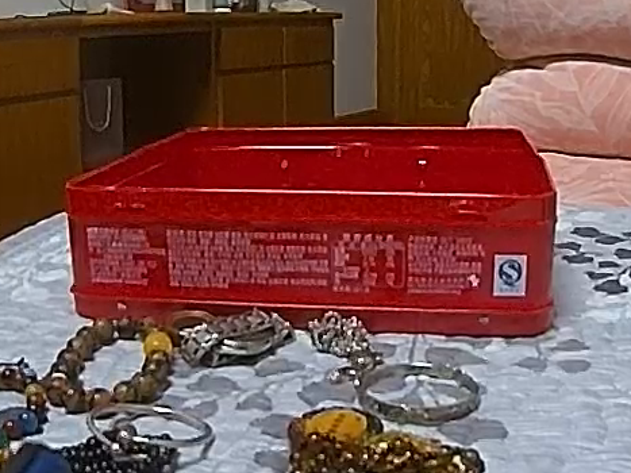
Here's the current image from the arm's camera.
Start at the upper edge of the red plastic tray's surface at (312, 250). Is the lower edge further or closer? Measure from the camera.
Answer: further
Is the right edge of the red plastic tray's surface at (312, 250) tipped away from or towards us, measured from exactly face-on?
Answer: towards
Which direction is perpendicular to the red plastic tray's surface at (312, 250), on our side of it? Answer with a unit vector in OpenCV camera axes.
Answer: x=-0.17, y=0.25, z=-0.96
